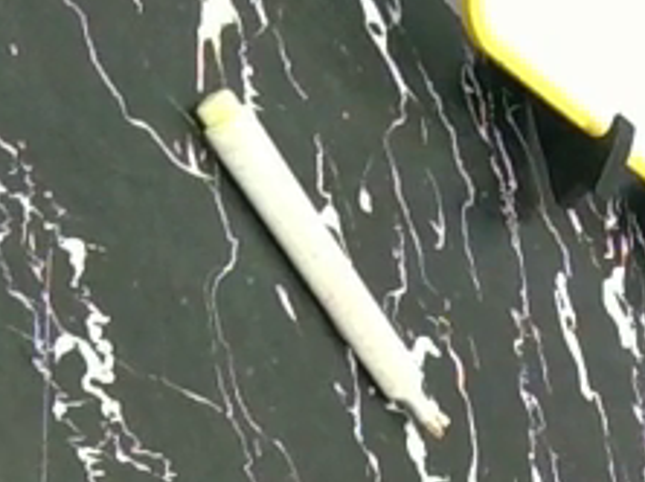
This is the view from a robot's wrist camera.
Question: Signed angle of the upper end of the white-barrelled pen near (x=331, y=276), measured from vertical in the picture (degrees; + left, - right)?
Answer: 34

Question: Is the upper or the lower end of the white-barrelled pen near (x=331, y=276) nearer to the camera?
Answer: upper

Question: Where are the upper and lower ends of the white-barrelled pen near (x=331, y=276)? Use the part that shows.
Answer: (x=210, y=94) and (x=438, y=437)

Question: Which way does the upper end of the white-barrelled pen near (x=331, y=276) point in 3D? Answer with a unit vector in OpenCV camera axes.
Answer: [-0.53, -0.81, -0.26]

